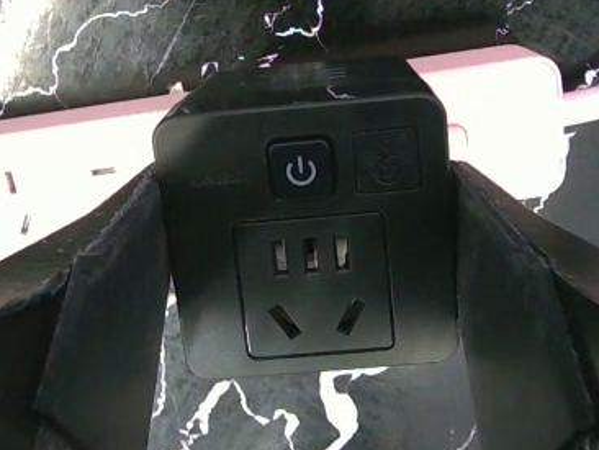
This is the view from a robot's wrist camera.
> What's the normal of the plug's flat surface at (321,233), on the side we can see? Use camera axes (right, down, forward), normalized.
[-0.03, 0.34, -0.94]
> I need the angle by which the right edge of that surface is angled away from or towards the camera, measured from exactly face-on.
0 deg
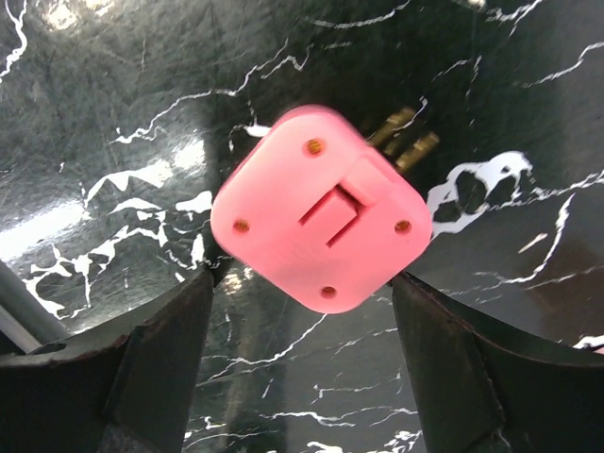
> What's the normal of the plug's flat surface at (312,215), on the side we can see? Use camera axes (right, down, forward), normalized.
[-0.02, 0.49, -0.87]
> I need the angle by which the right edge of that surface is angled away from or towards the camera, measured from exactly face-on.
0 deg
